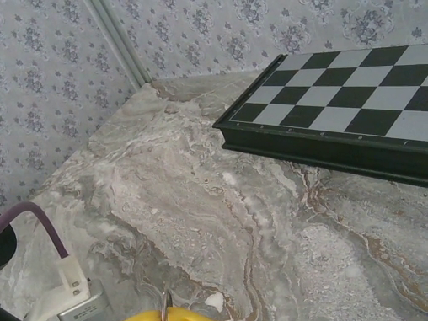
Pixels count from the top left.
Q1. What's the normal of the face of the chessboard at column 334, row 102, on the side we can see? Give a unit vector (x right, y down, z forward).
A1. [-0.36, -0.73, -0.58]

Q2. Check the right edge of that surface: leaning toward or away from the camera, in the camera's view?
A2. toward

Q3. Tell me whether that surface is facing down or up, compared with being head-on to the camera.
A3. up

